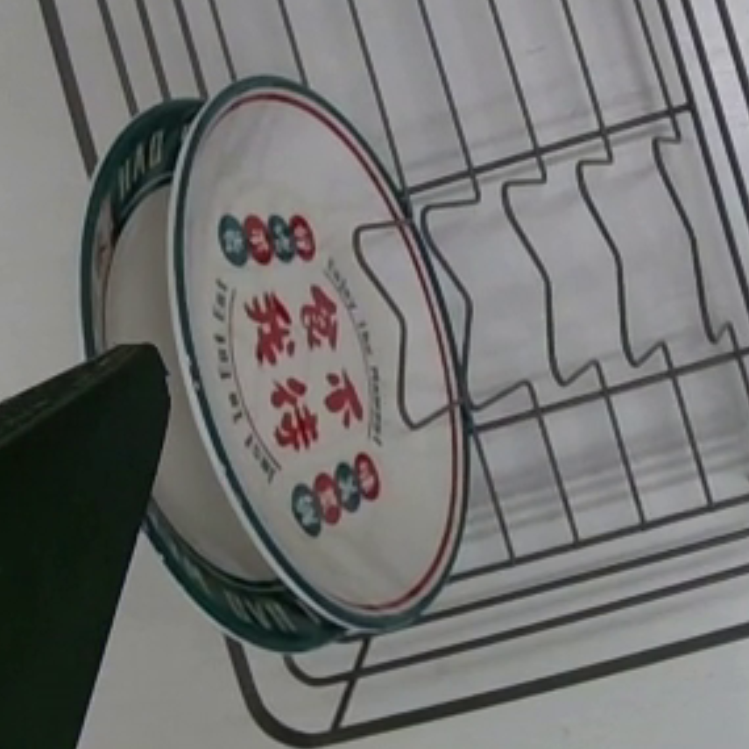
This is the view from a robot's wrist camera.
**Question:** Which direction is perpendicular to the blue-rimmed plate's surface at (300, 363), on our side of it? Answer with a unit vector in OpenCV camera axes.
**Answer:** [0.87, -0.23, -0.44]

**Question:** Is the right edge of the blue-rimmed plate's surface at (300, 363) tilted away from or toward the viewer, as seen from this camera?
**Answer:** away from the viewer

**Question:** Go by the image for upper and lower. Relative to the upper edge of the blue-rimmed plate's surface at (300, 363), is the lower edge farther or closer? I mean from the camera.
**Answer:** closer

